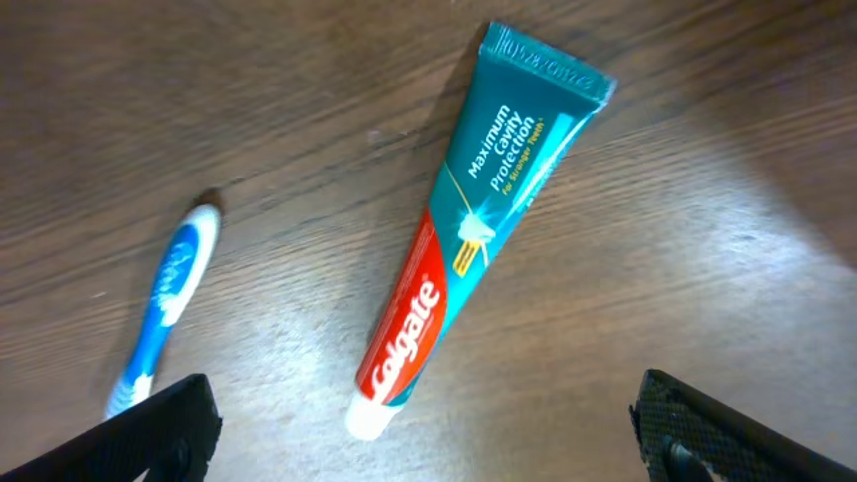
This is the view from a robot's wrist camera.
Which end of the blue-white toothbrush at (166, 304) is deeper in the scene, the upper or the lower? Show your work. Ends: upper (209, 204); lower (118, 420)
Axis, lower to upper (right, down, forward): (0.54, -0.73, -0.42)
Result: the lower end
